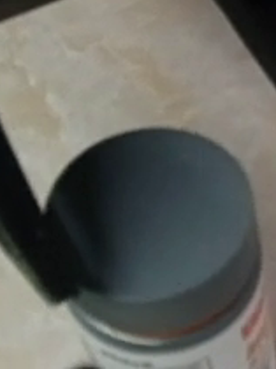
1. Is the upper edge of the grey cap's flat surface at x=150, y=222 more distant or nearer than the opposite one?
More distant.
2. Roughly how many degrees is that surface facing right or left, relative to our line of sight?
Left by 8°.
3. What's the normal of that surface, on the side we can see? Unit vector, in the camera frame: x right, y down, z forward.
x=-0.13, y=-0.54, z=-0.83
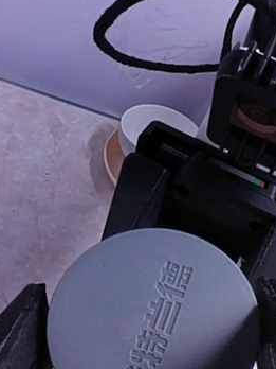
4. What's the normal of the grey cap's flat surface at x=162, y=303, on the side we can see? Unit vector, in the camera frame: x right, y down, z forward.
x=0.03, y=-0.37, z=-0.93
